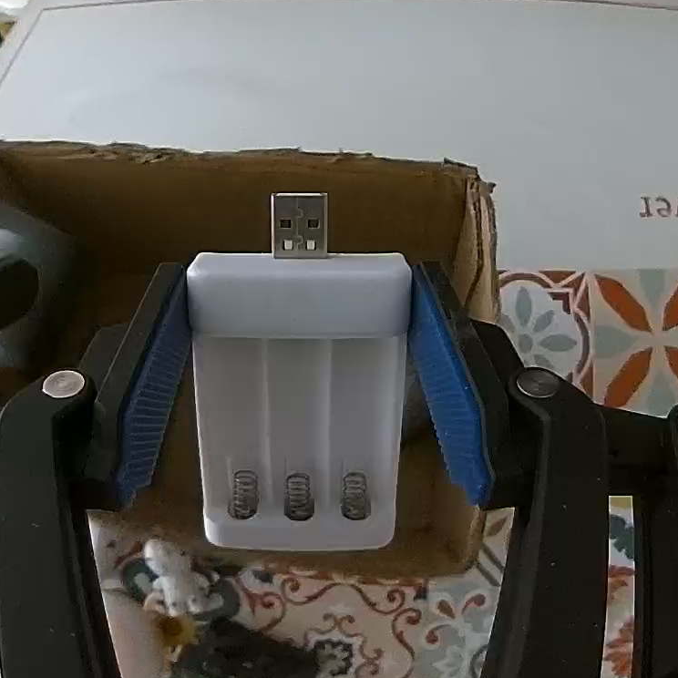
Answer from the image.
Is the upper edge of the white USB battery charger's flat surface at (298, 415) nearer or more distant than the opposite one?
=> nearer
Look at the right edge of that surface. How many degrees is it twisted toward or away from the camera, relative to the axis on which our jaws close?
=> toward by 3 degrees
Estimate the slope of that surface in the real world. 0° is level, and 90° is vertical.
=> 33 degrees
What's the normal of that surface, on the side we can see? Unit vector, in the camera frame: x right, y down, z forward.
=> x=0.03, y=0.29, z=-0.96
